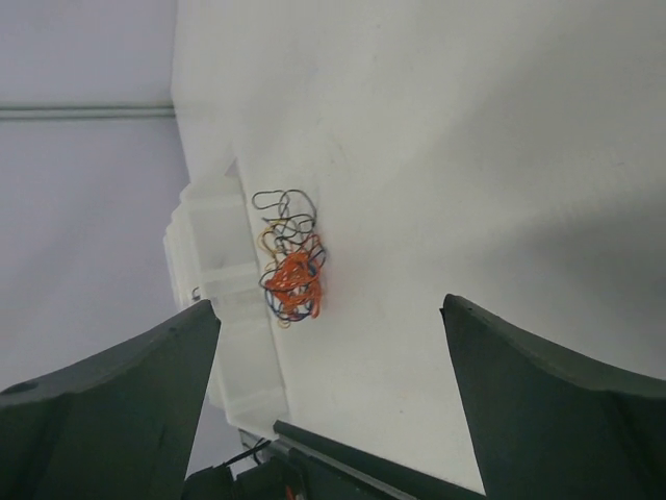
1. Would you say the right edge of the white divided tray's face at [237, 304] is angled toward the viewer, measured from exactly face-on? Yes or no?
no
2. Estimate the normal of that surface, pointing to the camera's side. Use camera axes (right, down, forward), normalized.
x=0.50, y=-0.14, z=-0.85
